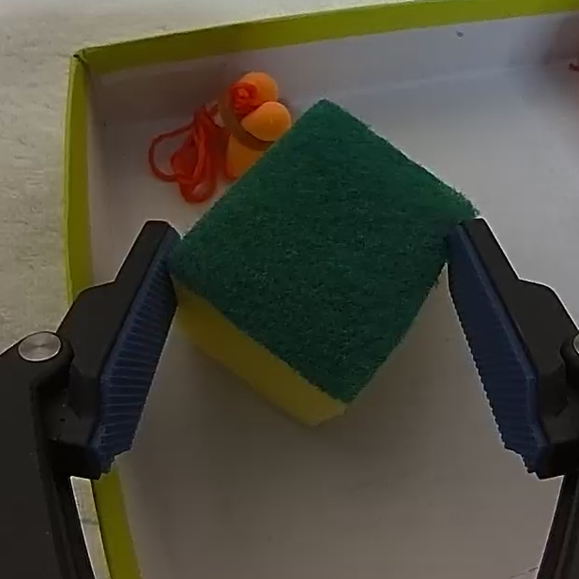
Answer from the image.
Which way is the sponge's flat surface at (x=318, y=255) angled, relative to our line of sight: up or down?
Up
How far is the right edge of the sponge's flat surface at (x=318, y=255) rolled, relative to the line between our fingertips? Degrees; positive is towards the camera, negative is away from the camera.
-7
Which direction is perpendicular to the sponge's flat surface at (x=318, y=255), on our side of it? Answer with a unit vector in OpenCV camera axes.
(0.10, -0.22, -0.97)
